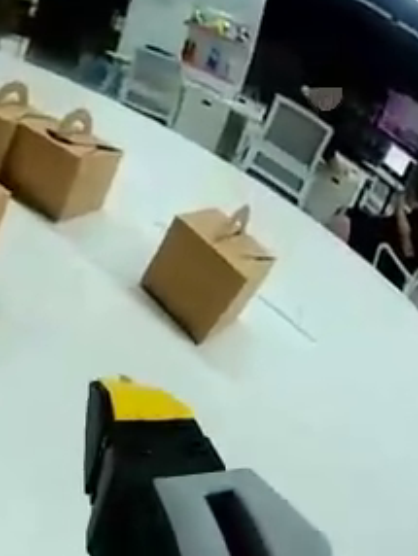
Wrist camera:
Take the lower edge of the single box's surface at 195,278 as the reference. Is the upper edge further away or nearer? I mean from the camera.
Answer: Nearer
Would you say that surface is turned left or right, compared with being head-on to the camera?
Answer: Left
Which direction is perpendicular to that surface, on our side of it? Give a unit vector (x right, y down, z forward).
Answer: x=-0.40, y=0.21, z=-0.89
